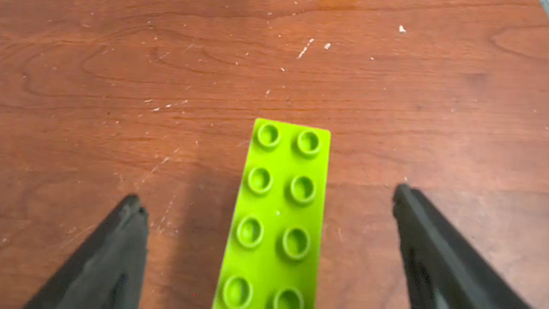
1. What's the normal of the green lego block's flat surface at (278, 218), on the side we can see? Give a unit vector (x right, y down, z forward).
(-0.14, -0.40, -0.91)
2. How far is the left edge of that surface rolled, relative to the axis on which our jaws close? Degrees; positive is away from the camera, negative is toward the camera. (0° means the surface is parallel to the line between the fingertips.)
8
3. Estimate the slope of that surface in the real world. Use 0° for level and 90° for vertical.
5°
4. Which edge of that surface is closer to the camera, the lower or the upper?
lower
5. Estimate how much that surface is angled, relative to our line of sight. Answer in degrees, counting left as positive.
8
